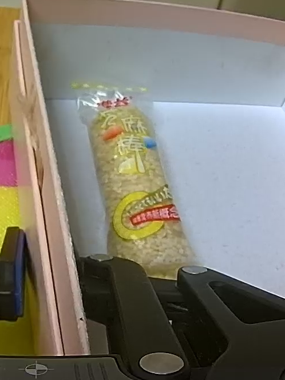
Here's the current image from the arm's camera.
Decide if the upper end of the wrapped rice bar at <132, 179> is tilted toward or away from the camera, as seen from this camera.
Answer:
Away.
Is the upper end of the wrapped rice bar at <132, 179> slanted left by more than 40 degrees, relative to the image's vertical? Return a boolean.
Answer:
False
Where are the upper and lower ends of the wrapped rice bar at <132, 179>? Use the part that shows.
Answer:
<97, 76> and <163, 282>
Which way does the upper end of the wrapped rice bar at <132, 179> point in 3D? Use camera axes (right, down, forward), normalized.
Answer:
[-0.26, -0.76, 0.60]
